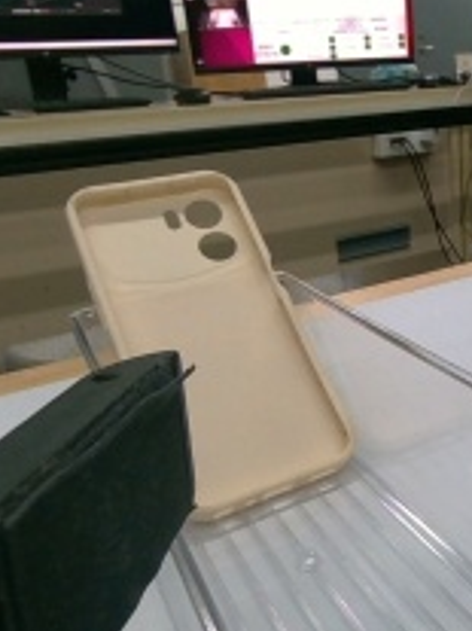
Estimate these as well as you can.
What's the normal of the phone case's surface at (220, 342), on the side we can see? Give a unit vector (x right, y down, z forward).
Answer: [0.04, -0.52, -0.85]
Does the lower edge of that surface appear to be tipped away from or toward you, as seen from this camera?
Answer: Toward me.
